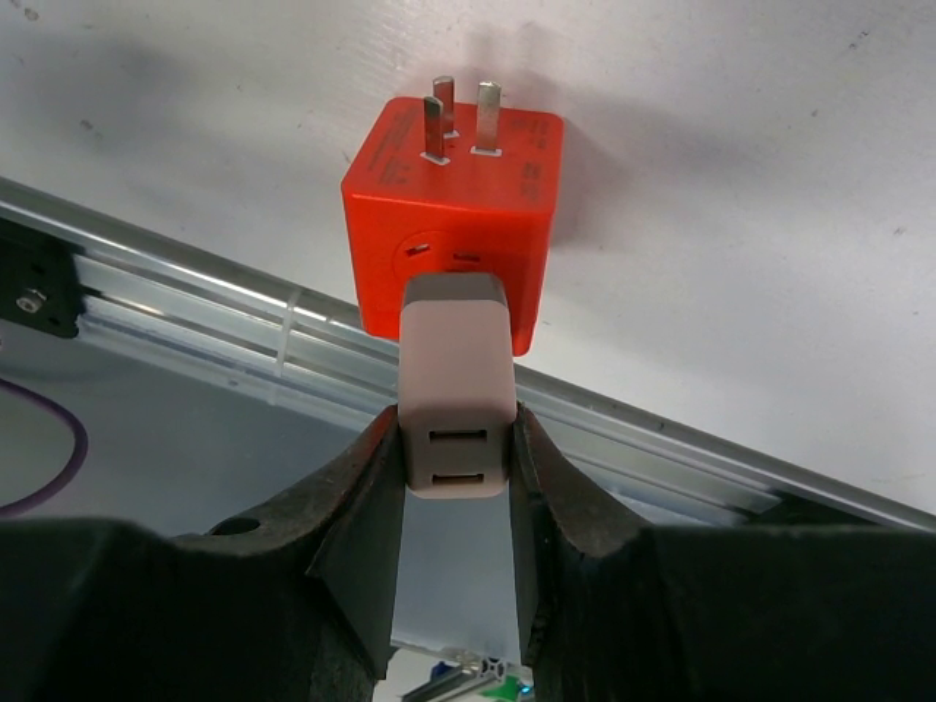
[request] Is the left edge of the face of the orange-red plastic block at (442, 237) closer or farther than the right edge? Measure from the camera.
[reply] Farther.
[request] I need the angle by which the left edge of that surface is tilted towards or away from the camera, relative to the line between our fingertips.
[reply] Away by 7 deg.
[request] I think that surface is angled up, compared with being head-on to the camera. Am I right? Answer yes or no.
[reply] No.
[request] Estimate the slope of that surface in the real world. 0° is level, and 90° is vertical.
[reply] 0 deg.
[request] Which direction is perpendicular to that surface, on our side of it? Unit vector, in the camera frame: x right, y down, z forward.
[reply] (-0.15, 0.74, -0.66)
